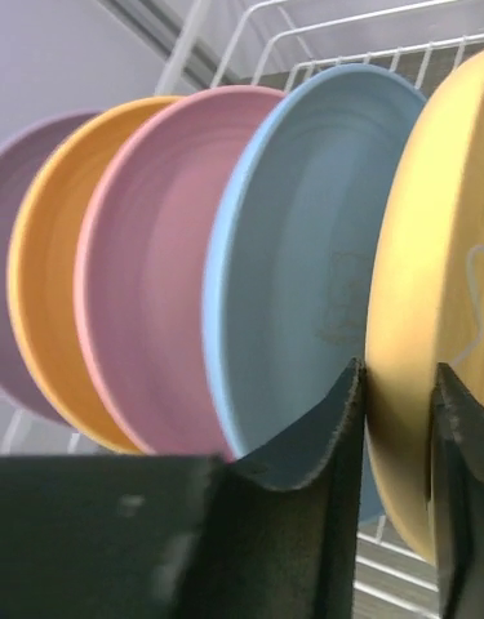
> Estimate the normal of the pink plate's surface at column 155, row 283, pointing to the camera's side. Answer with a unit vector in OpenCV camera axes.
[0.50, -0.05, -0.86]
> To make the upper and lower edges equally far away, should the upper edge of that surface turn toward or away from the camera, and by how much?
Turn it 6 deg toward the camera
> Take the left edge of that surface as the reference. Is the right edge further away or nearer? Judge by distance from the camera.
Further away
